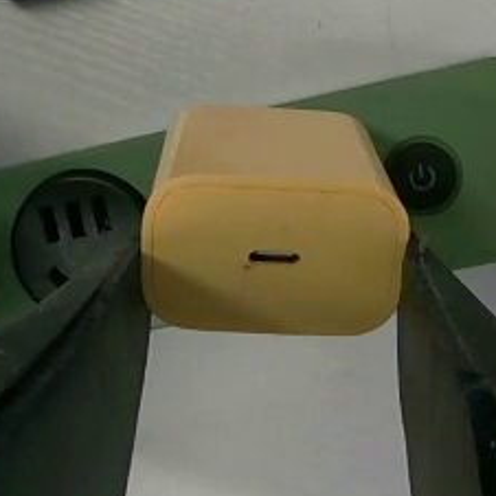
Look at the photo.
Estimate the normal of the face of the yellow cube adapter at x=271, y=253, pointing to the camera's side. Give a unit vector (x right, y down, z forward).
x=-0.02, y=0.44, z=-0.90
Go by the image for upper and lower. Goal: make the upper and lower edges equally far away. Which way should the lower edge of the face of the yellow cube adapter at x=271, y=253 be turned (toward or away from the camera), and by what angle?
Turn it 26° toward the camera
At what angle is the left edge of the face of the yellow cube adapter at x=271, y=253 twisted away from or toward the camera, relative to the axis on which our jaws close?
3° toward
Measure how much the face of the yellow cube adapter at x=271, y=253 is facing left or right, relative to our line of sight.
0°
